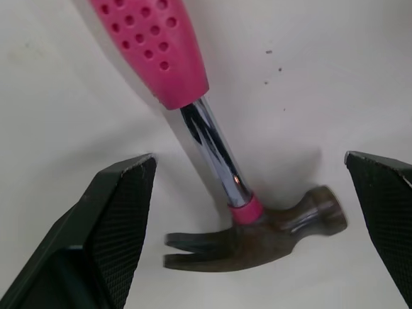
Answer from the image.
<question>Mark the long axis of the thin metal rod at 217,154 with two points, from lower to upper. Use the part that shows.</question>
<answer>244,205 and 190,103</answer>
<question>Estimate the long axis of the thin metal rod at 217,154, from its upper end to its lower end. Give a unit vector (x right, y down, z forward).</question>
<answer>x=0.44, y=0.81, z=0.39</answer>
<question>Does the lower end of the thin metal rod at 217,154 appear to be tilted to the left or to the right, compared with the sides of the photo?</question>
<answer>right</answer>
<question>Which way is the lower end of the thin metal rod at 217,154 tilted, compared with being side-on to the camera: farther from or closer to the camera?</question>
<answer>farther</answer>
